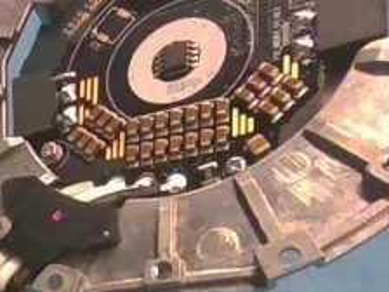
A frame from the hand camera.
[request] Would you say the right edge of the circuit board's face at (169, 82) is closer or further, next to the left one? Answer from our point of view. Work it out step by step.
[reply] Normal (right, down, forward): x=-0.14, y=-0.47, z=-0.87
Result: closer
